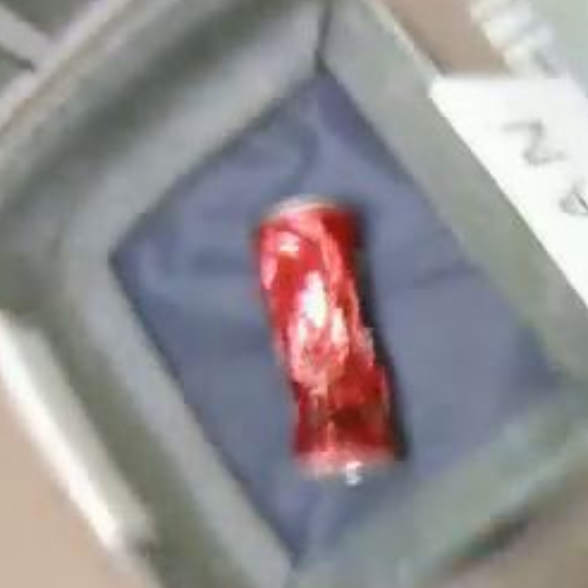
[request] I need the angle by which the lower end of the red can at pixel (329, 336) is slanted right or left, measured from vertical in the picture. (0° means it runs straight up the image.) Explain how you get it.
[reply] Ends: lower (361, 475); upper (302, 197)
Result: 12° right
